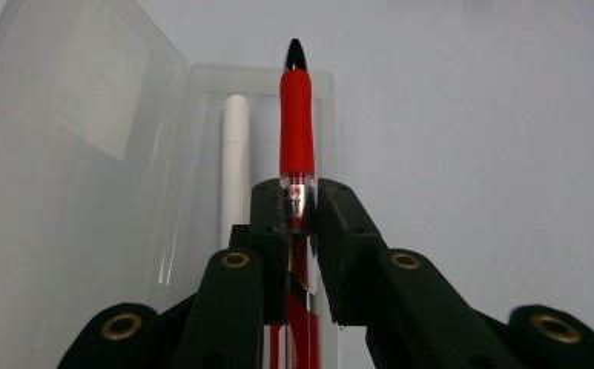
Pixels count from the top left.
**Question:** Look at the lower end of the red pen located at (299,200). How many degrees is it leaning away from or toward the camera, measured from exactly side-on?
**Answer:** Toward by 14°

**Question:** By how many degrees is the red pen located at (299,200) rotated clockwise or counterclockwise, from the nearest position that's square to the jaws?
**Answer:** Counterclockwise by 1°

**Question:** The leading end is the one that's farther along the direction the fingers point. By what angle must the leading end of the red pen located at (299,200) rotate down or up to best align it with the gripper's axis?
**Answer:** Turn it down by 59°

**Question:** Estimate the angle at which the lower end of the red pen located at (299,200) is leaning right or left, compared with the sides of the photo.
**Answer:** Right by 2°

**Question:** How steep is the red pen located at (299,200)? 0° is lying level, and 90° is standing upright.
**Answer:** 8°

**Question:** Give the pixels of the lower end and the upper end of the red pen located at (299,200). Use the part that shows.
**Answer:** (304,367) and (293,39)

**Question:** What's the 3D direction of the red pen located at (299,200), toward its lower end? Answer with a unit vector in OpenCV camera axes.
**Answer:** (0.03, 0.97, -0.24)

